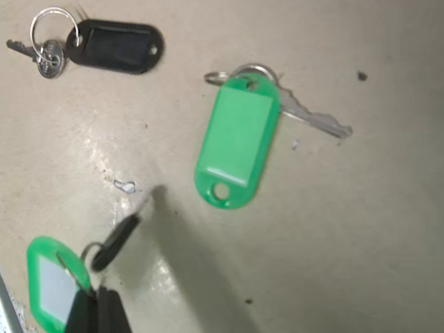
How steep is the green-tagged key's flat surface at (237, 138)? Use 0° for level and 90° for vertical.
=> 2 degrees
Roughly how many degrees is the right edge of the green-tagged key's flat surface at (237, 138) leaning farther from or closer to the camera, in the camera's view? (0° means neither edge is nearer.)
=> closer by 2 degrees
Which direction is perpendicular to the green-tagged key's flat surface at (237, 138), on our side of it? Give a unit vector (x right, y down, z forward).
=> (-0.08, 0.02, -1.00)
